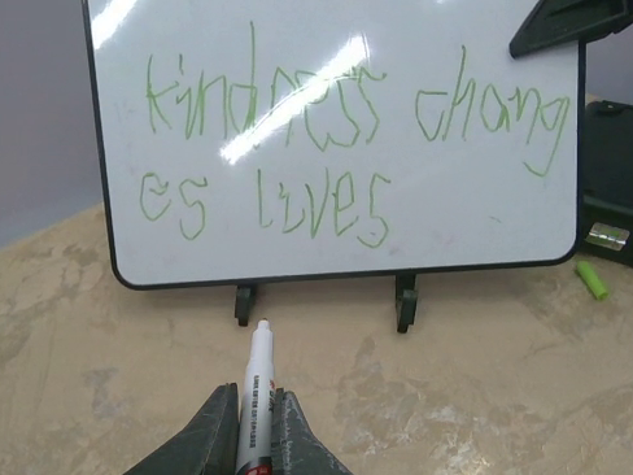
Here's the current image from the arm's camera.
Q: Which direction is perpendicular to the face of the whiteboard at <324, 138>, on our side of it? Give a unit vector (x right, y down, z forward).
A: [0.01, 0.08, -1.00]
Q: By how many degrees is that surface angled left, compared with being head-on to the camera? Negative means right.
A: -1
